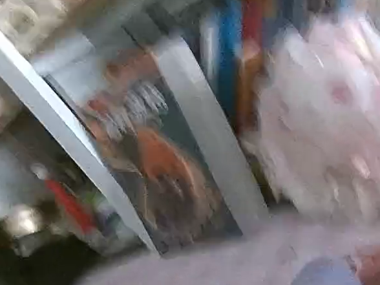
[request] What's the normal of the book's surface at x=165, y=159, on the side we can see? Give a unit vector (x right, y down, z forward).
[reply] [-0.67, 0.33, -0.67]
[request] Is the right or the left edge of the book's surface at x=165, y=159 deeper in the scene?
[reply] Left
